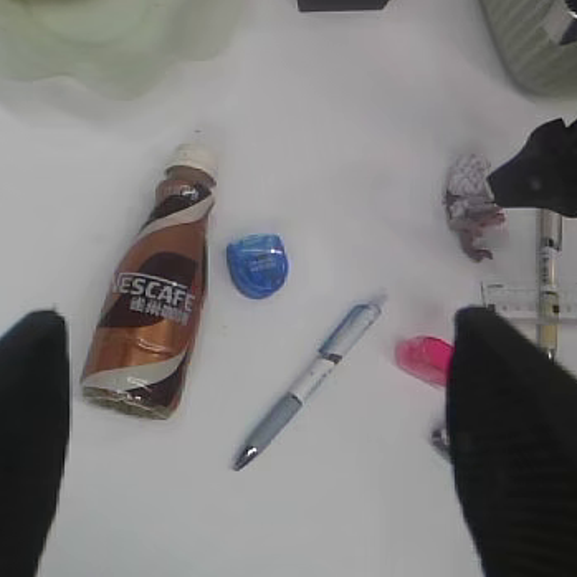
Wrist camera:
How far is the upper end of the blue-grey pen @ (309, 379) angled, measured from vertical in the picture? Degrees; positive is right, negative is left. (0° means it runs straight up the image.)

40

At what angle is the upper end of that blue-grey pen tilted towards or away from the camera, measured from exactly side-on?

Away by 17°

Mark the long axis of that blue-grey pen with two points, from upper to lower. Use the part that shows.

(380, 294) and (235, 469)

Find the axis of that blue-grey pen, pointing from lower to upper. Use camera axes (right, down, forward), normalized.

x=0.64, y=-0.69, z=0.34

